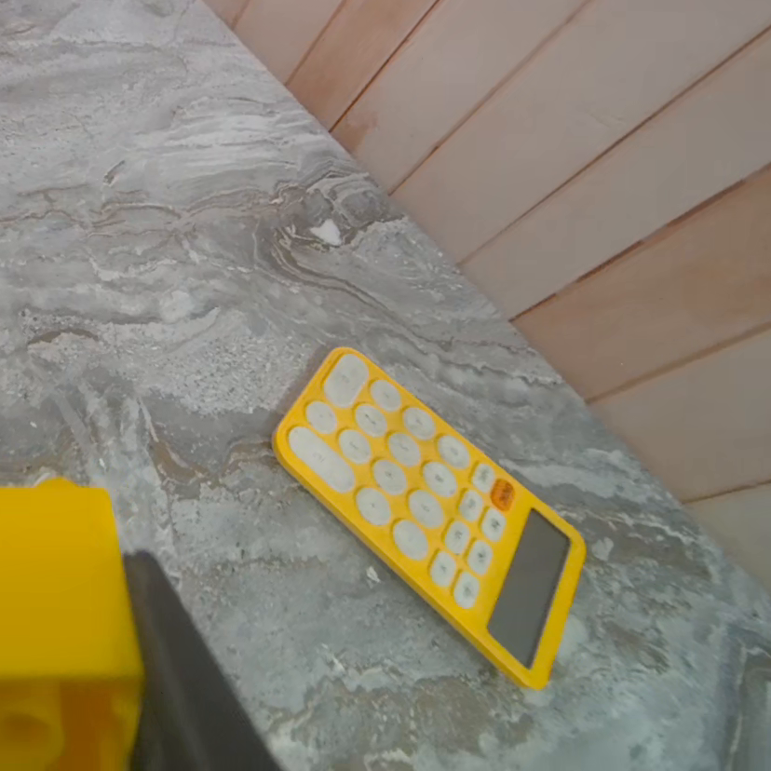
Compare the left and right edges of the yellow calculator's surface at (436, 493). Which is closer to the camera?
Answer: The left edge.
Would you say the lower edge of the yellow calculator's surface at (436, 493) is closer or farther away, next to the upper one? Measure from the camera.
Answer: Closer.
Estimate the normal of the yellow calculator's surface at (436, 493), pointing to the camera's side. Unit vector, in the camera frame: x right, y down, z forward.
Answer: (0.55, -0.42, -0.72)
